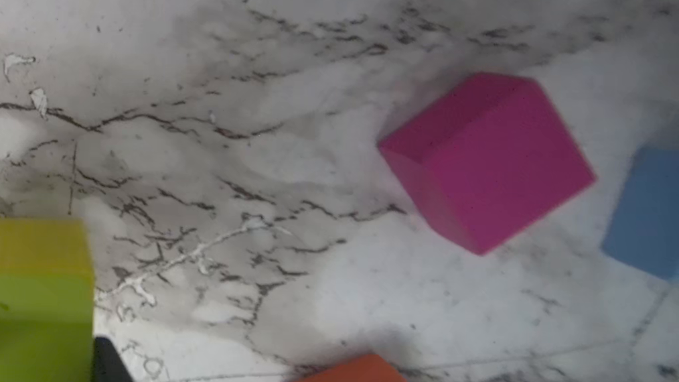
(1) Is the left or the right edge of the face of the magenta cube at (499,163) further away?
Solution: Right
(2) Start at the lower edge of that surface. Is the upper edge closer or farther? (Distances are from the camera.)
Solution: Closer
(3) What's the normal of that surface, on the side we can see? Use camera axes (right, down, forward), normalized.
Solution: [0.52, 0.32, -0.79]
